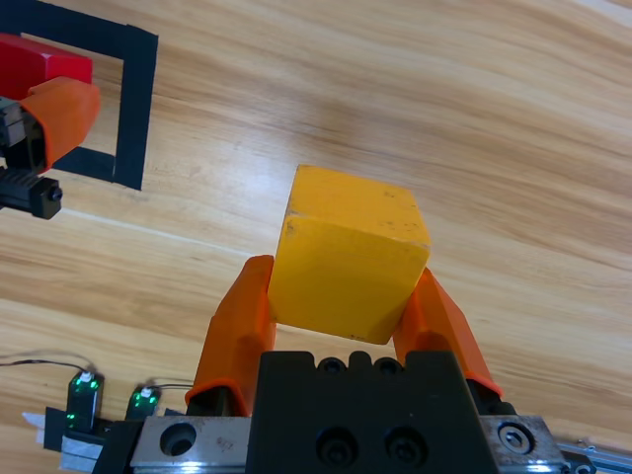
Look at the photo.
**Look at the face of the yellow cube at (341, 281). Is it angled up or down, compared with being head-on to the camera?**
Down.

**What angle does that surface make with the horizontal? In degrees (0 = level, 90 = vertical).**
8°.

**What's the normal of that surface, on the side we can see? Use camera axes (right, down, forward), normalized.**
[-0.05, 0.49, -0.87]

